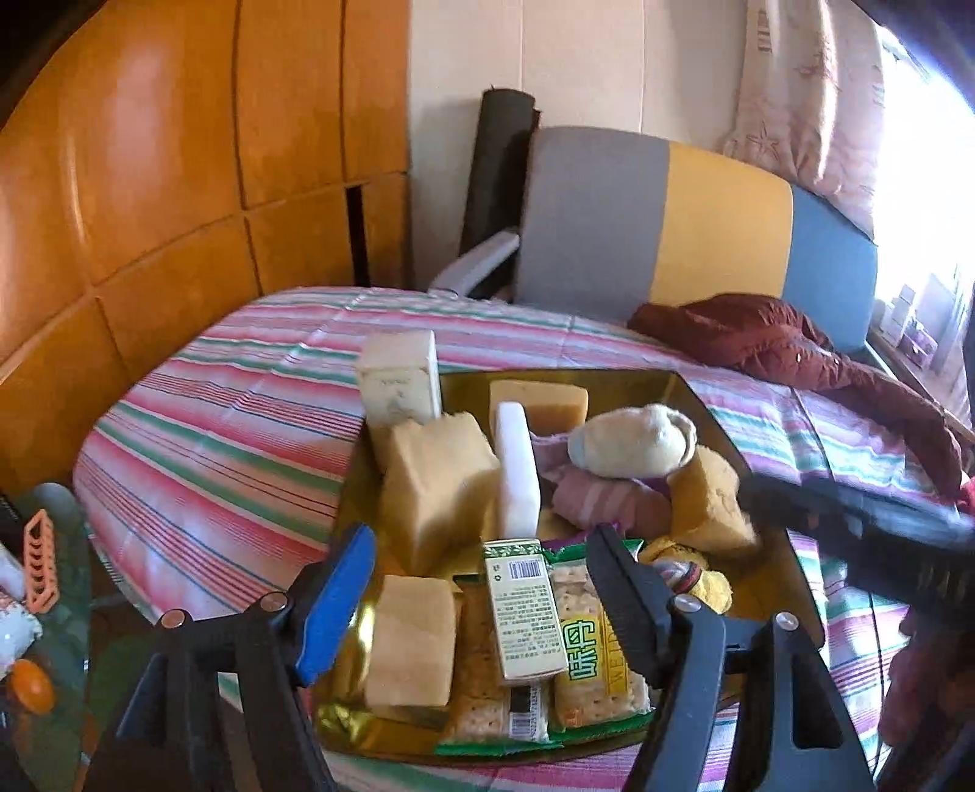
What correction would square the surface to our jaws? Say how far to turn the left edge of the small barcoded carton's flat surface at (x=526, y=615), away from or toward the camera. Turn it away from the camera by 5°
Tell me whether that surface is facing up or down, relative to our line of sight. Up
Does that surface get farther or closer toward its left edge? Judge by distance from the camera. Closer
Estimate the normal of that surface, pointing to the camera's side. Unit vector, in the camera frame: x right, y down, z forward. [0.11, -0.78, -0.62]
